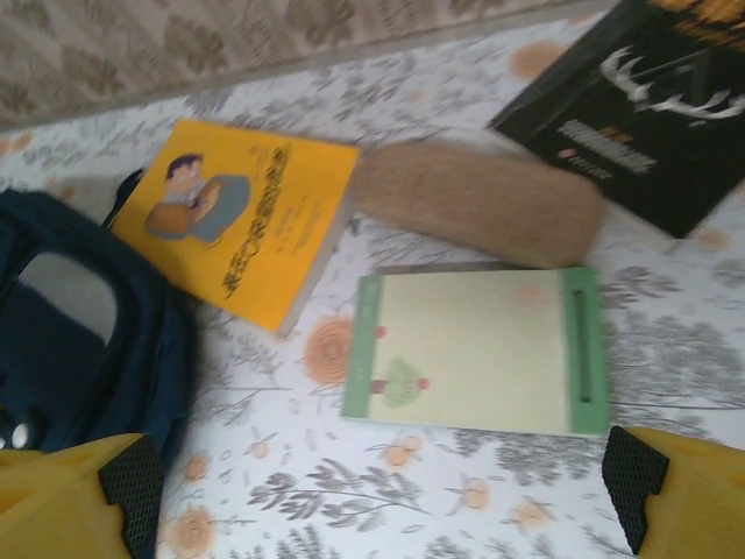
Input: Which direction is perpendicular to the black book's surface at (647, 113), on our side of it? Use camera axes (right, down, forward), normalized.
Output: x=-0.30, y=-0.40, z=-0.87
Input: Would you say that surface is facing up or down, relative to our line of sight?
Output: up
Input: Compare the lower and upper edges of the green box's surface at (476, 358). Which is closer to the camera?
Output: lower
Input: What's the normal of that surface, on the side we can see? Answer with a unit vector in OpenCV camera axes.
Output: x=-0.31, y=-0.37, z=-0.88
